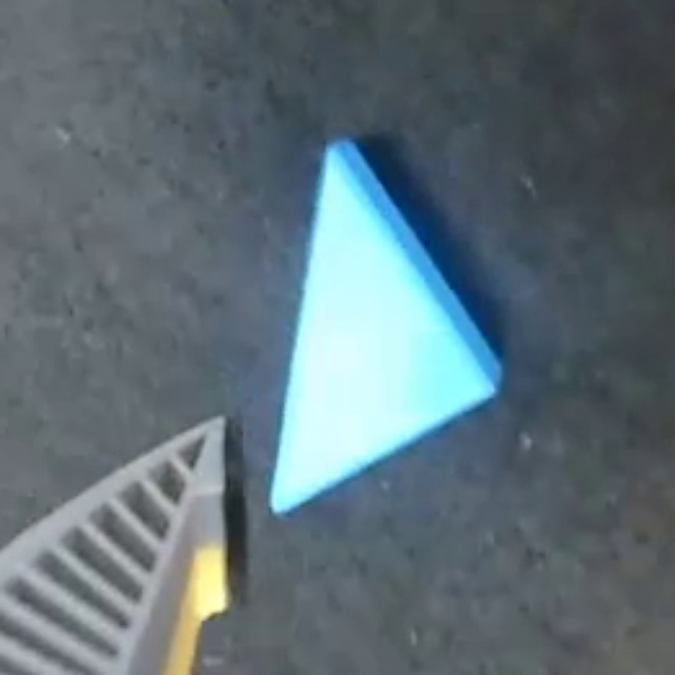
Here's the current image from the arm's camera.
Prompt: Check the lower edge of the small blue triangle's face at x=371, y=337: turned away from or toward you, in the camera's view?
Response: Away.

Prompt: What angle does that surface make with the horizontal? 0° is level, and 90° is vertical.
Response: 4°.

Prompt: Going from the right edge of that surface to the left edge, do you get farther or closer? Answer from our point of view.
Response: Farther.

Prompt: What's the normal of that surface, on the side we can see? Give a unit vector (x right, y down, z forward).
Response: [-0.28, 0.34, -0.90]

